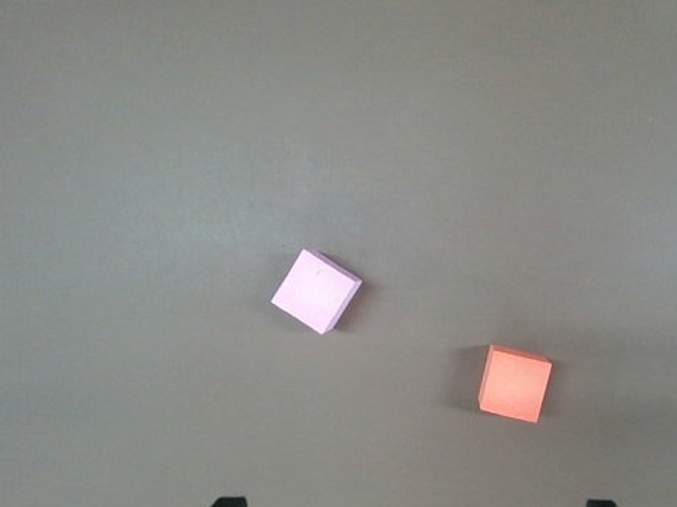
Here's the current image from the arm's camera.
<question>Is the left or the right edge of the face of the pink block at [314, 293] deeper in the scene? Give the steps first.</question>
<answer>Normal (right, down, forward): (-0.18, -0.04, -0.98)
Result: Left</answer>
